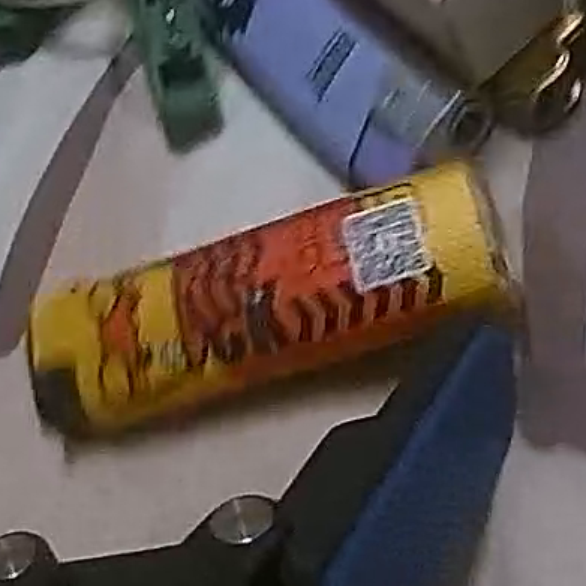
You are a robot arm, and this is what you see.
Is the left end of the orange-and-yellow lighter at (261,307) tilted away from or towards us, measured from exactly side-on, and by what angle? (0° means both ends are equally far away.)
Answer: 23° away.
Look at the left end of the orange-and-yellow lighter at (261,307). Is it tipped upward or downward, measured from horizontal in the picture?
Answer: Down.
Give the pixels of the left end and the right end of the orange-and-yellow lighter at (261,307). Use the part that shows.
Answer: (31,390) and (496,221)
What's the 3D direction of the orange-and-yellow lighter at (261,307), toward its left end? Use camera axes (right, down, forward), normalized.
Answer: x=-0.89, y=0.32, z=0.33
